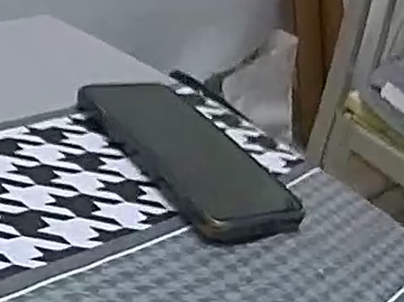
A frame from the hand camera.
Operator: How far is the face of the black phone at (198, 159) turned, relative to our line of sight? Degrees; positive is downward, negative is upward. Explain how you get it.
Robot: Normal (right, down, forward): [0.26, -0.86, -0.43]
Result: -63
